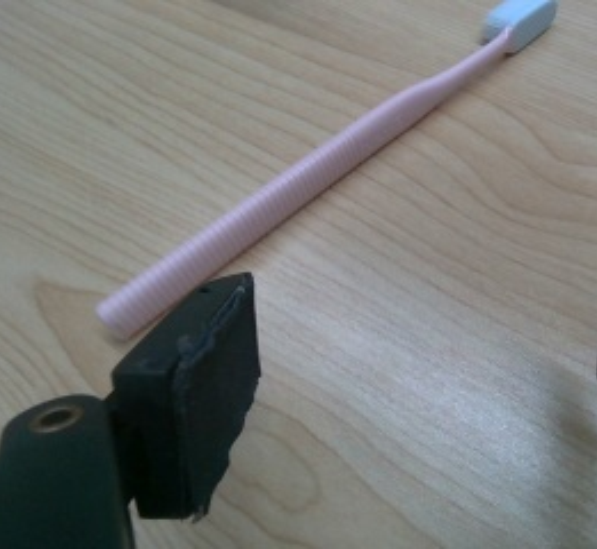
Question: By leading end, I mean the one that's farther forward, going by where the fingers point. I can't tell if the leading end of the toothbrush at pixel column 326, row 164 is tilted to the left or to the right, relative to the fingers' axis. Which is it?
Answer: Right.

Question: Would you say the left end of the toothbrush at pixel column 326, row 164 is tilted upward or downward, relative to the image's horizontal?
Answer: Down.

